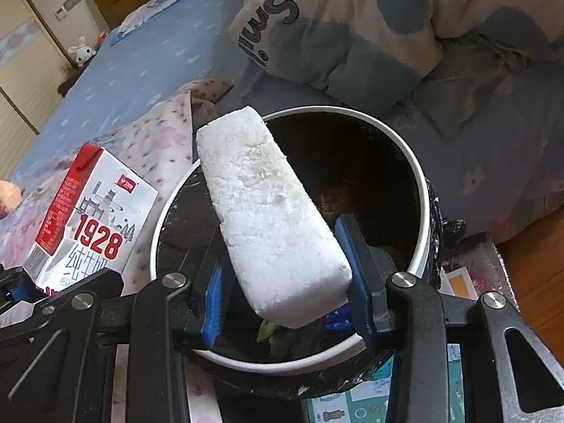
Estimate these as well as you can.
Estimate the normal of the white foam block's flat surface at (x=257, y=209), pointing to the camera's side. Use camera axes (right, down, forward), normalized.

x=-0.19, y=-0.48, z=-0.86

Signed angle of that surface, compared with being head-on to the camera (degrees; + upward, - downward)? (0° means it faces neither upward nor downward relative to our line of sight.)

30

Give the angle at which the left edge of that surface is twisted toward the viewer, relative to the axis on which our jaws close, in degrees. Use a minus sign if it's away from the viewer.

-11

